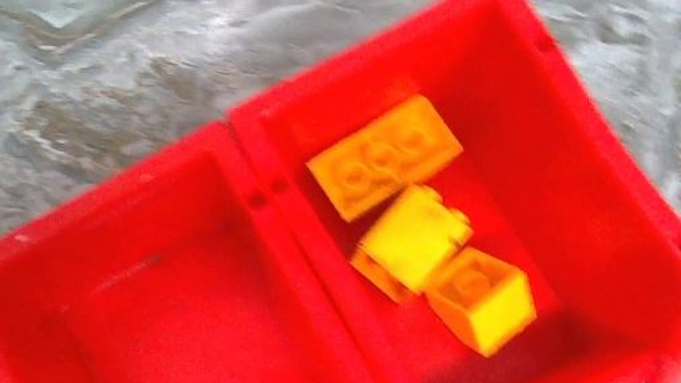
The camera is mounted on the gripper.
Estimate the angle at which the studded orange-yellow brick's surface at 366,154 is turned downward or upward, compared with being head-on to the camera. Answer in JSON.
{"direction": "up", "degrees": 15}
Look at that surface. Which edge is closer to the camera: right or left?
left
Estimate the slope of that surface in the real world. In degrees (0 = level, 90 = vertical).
11°
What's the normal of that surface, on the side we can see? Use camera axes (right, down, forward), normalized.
(0.17, -0.19, -0.97)
